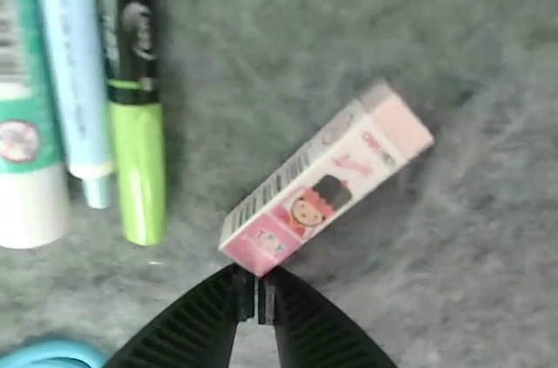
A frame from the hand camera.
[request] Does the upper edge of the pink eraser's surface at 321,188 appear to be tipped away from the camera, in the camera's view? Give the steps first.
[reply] Normal (right, down, forward): [-0.11, 0.46, -0.88]
Result: No.
